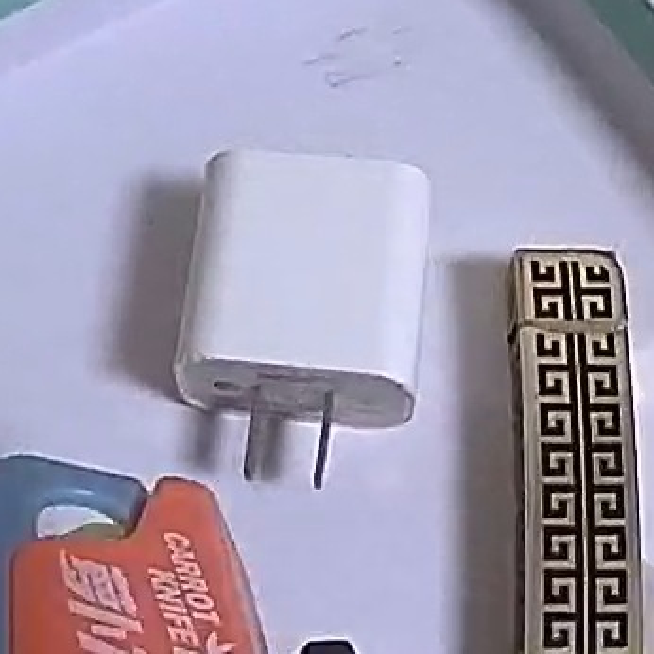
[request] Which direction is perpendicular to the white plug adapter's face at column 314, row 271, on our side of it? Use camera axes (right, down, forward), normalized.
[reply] x=0.02, y=-0.40, z=-0.92
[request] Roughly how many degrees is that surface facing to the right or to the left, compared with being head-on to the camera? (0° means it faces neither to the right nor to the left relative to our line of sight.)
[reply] 0 deg
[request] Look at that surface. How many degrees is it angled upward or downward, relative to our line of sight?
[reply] 26 deg upward
